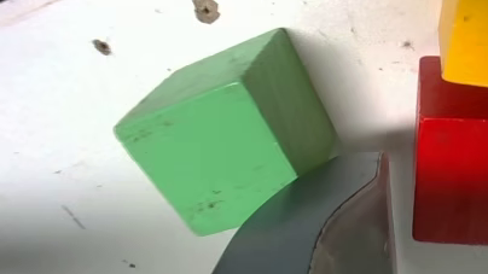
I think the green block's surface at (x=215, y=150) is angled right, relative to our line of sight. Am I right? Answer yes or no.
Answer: no
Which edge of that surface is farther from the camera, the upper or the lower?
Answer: lower
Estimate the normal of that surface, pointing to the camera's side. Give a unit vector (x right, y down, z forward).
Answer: [-0.31, 0.43, -0.85]
